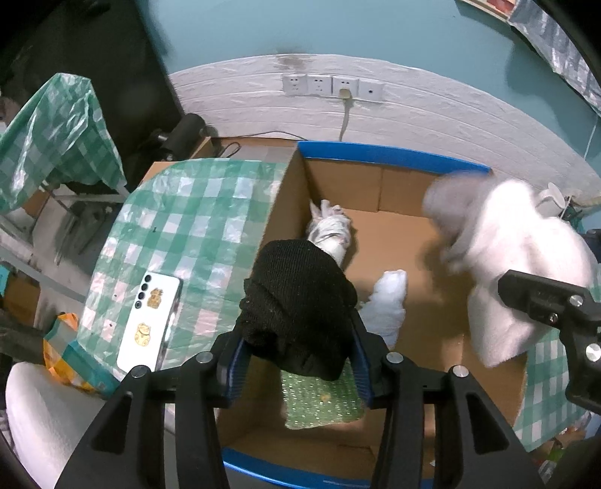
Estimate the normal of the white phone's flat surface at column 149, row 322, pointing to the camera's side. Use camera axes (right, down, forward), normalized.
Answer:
(0.02, -0.52, -0.85)
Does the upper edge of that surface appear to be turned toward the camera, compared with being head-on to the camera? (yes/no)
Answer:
no
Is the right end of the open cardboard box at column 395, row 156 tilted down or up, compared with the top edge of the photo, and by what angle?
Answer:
7° down
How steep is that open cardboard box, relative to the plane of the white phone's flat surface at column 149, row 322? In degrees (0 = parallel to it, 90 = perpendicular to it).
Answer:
11°
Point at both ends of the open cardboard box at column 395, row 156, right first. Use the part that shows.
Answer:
column 490, row 175 and column 297, row 151
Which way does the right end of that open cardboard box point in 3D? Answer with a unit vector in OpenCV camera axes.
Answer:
(0.95, 0.12, -0.29)
